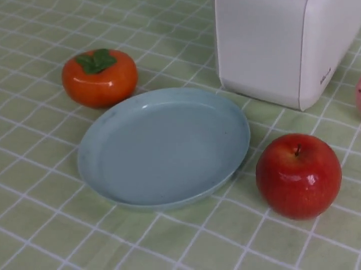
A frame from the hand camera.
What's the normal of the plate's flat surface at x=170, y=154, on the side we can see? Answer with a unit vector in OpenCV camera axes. (-0.16, -0.71, -0.69)
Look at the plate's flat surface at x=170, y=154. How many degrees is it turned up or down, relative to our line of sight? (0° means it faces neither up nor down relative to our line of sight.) up by 43°
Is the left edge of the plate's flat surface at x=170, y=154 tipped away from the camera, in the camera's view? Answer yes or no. yes
